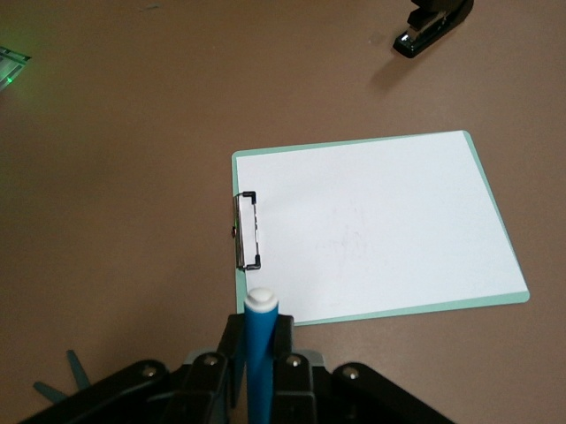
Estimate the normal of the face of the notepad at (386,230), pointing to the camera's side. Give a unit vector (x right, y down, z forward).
x=-0.03, y=-0.41, z=-0.91

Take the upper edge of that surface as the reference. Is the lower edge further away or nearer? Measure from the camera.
Nearer.

